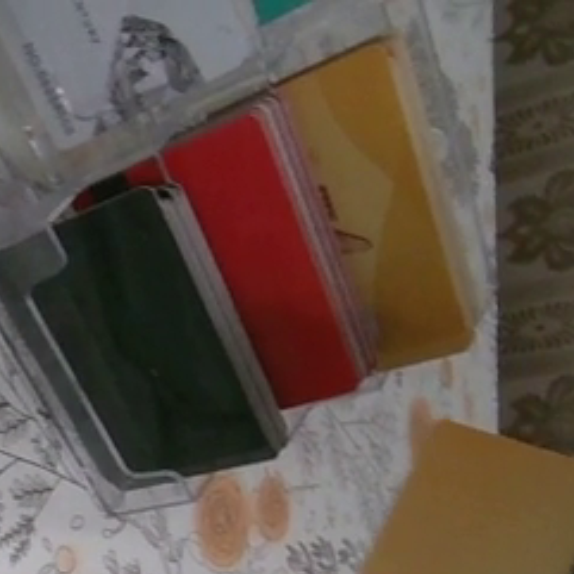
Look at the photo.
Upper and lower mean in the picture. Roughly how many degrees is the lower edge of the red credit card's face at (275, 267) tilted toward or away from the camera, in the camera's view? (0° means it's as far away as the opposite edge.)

27° away

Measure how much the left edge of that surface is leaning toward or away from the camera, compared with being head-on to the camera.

3° away

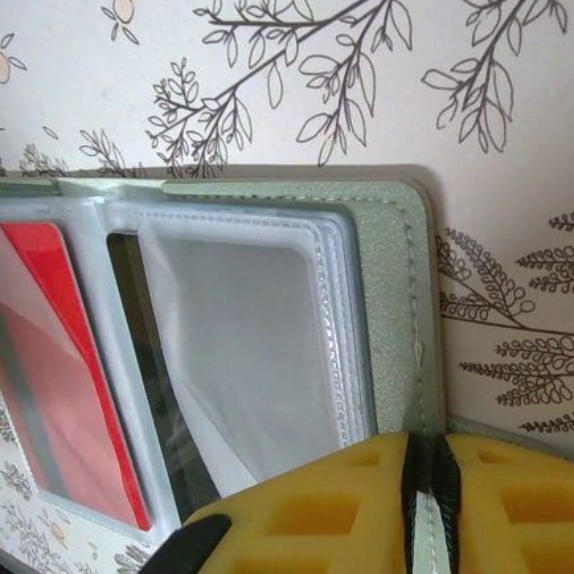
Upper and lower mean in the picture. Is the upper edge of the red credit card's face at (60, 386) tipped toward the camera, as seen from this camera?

yep

